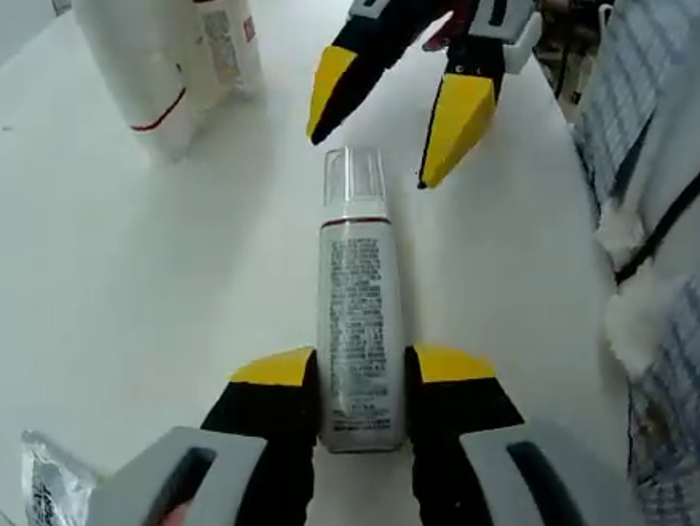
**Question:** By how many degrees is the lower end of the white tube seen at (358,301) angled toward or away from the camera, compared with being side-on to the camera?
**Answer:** 26° toward the camera.

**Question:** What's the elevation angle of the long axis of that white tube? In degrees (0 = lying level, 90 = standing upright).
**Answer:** 1°.

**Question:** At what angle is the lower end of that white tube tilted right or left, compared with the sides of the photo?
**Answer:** 2° right.

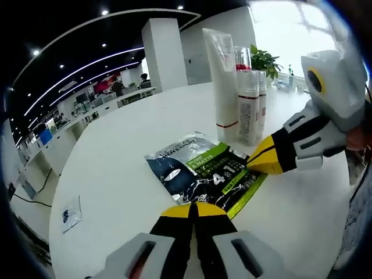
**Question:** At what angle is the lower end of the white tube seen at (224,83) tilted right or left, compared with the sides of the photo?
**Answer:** 6° right.

